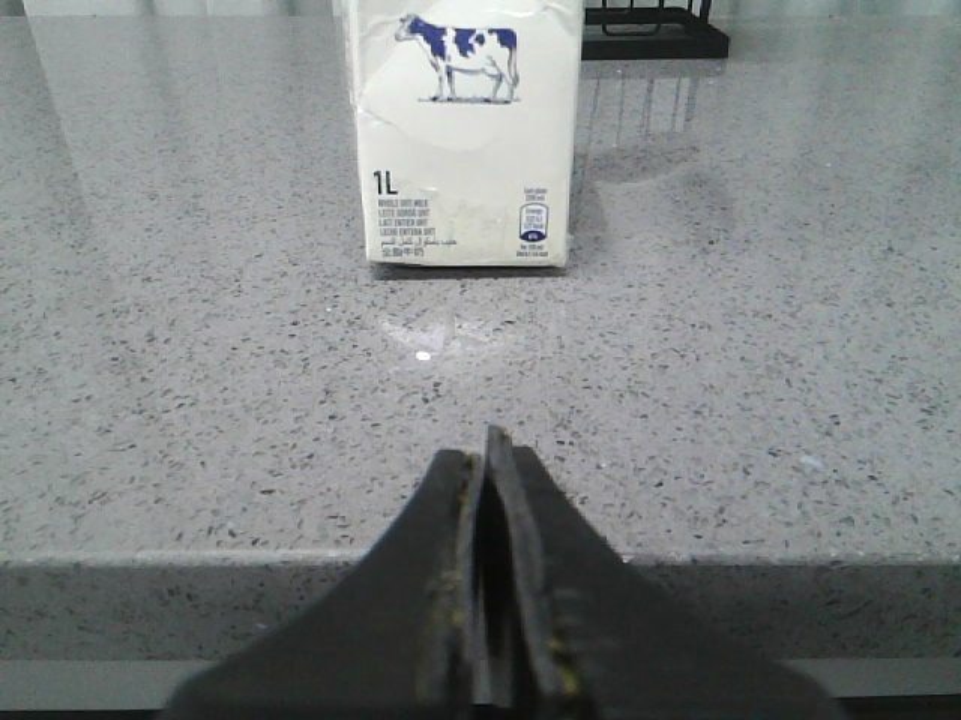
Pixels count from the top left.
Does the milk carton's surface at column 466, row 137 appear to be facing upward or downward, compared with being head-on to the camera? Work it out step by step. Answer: Normal (right, down, forward): x=0.03, y=0.52, z=-0.86
Result: Down.
